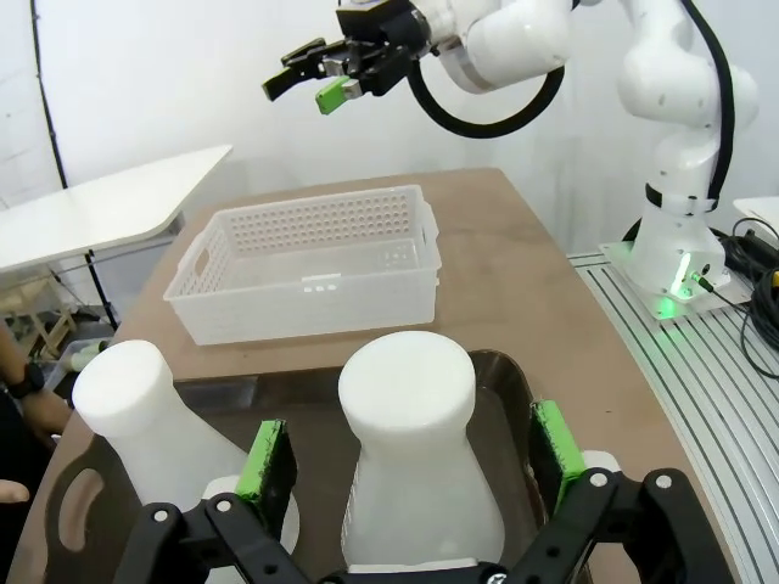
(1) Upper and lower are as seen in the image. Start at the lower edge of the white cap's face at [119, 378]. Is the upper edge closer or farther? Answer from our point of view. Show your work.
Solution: Normal (right, down, forward): (-0.02, -0.82, -0.57)
Result: Farther
